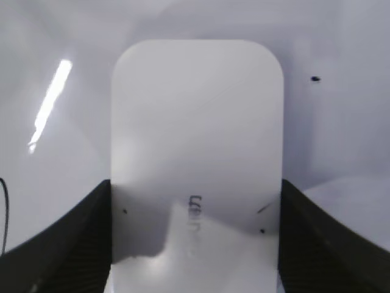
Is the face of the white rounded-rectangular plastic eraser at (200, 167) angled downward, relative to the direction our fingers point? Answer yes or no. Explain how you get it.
Normal (right, down, forward): [-0.03, 0.10, -0.99]
Fingers: [-0.02, -0.45, 0.89]
Result: No
